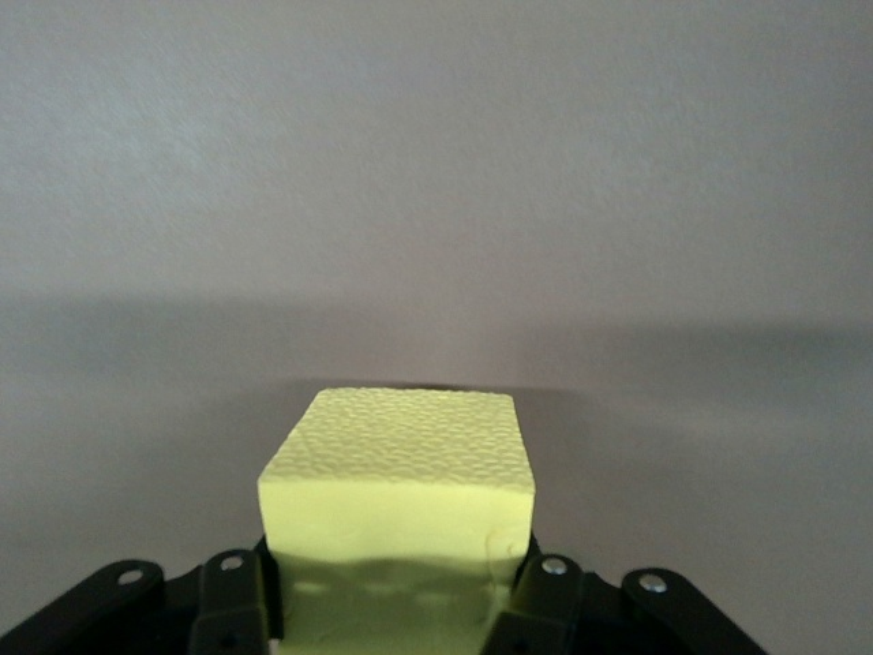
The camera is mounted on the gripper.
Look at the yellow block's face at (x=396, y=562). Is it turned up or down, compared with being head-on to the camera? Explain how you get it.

Normal (right, down, forward): (-0.02, 0.23, -0.97)
Result: Down.

